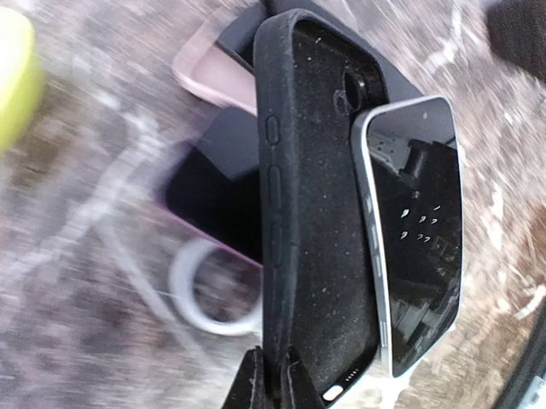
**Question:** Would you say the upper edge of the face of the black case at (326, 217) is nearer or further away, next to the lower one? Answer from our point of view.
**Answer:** Nearer.

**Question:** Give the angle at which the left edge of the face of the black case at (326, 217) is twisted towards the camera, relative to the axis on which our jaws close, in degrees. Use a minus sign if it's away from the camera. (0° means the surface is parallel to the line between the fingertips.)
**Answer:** 37

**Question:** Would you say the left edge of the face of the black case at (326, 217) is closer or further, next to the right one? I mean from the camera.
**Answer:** Closer.

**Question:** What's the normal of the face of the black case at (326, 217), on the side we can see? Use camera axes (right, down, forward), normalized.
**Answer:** x=0.61, y=0.09, z=-0.78

